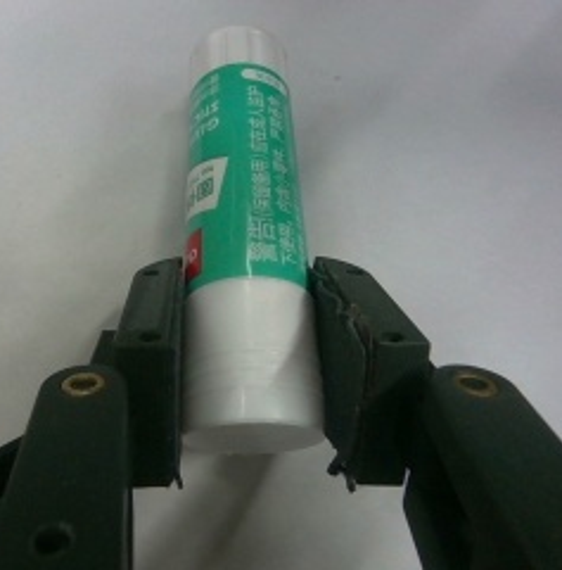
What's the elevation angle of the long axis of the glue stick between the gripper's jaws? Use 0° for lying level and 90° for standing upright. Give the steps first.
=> Ends: upper (236, 26); lower (247, 452)
Axis, lower to upper (right, down, forward): [-0.05, -0.90, 0.42]
Up: [0.16, -0.45, -0.88]
Result: 2 deg
